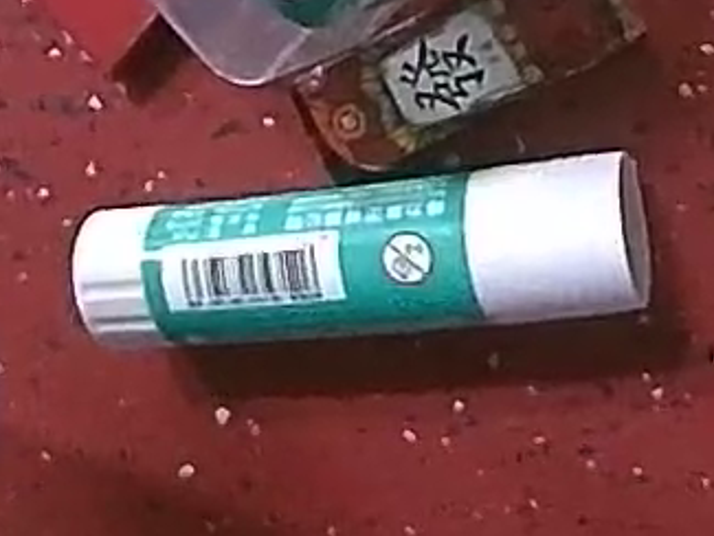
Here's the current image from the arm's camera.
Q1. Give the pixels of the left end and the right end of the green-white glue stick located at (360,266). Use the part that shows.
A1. (67,286) and (652,235)

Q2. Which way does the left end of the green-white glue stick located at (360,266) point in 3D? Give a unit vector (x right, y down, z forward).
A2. [-0.93, 0.09, 0.35]

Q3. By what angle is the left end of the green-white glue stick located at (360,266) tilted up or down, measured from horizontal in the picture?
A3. Down by 5°

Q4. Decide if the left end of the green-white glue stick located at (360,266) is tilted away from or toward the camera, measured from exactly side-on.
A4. Away

